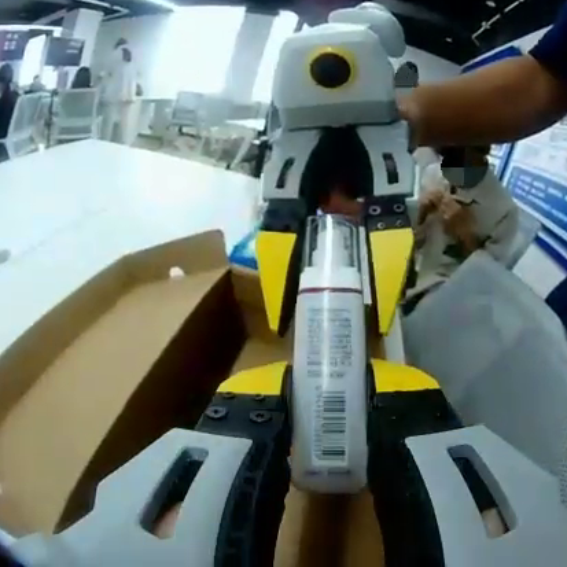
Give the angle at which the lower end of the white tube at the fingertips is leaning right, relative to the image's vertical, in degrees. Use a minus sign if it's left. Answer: -1
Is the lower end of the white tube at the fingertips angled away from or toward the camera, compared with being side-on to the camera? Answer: toward the camera
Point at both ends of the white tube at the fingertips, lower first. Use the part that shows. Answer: 327,492 and 332,216
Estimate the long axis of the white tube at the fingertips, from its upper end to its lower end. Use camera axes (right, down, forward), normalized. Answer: [-0.10, 0.89, -0.45]
